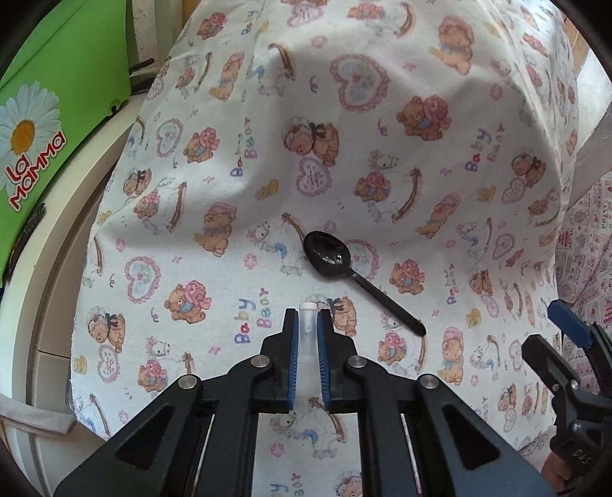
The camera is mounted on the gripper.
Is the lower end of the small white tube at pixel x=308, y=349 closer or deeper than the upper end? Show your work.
Ends: lower x=309, y=397; upper x=308, y=302
Axis, upper to lower (right, down, forward): [0.02, 0.99, 0.15]
Result: Deeper.
